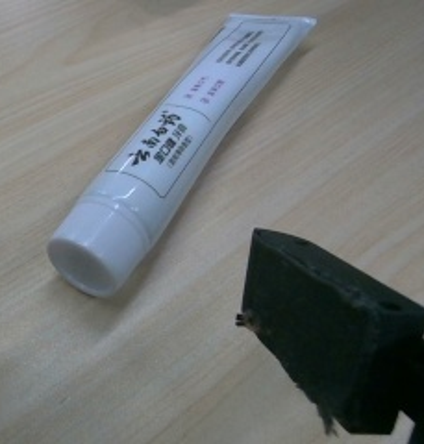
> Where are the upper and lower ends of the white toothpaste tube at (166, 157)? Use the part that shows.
(287, 2) and (68, 281)
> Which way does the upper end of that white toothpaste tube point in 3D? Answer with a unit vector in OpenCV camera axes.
[0.37, -0.65, 0.66]
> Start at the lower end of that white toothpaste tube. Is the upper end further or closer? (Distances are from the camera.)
Further
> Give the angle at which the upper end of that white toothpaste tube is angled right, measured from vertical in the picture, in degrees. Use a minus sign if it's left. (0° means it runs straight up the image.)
38
